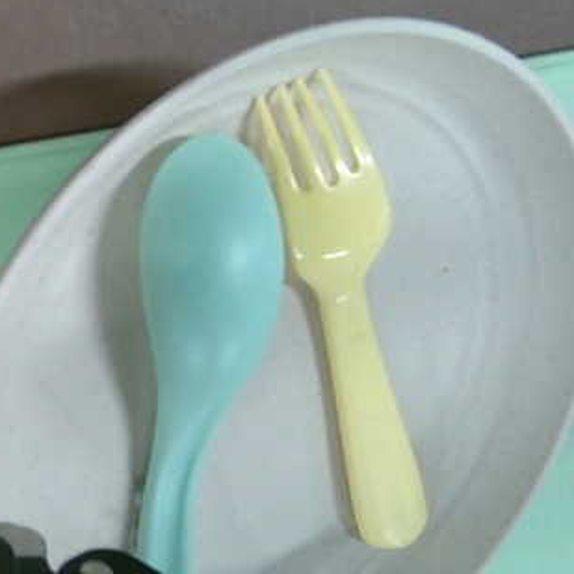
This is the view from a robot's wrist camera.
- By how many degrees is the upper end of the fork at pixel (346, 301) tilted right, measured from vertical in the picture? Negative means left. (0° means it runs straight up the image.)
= -11
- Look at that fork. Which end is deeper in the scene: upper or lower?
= Lower
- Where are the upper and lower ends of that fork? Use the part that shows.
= (301, 74) and (394, 547)
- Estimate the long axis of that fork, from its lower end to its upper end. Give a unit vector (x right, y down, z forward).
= x=-0.18, y=-0.83, z=-0.53
